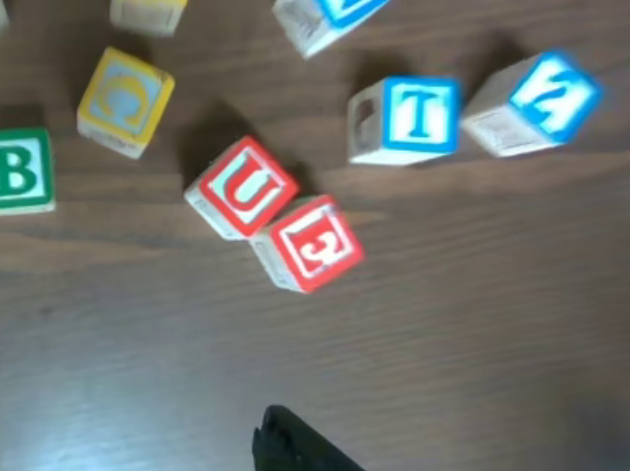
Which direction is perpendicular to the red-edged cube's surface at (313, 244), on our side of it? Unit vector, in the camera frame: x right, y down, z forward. x=0.42, y=0.00, z=-0.91
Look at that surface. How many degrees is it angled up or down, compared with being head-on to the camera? 1° down
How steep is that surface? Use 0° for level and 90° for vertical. 1°
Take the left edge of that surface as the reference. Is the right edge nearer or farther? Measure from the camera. Farther
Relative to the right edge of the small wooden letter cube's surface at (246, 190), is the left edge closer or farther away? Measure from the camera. Closer
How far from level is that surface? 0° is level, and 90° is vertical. 1°
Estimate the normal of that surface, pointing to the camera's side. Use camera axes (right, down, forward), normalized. x=0.40, y=0.00, z=-0.92
